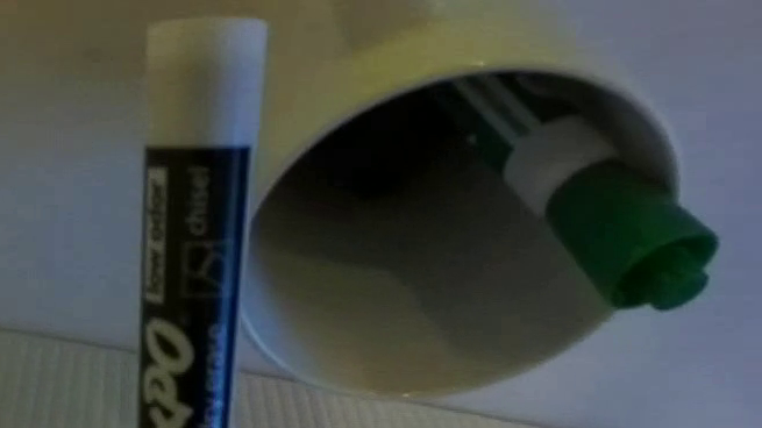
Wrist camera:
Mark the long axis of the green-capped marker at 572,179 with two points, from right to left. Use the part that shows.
694,298 and 459,68

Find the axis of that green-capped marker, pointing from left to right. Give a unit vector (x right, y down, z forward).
(0.49, 0.64, -0.59)

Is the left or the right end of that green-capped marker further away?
The left end

